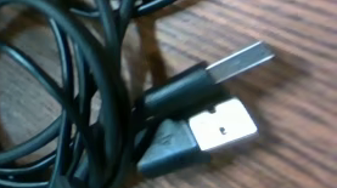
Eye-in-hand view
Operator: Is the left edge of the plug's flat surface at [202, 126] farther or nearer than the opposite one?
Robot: Farther
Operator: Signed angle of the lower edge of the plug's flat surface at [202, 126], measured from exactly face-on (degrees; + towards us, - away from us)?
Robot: 1
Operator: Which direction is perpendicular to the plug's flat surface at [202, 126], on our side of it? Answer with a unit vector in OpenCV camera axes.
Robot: x=-0.24, y=-0.09, z=-0.97
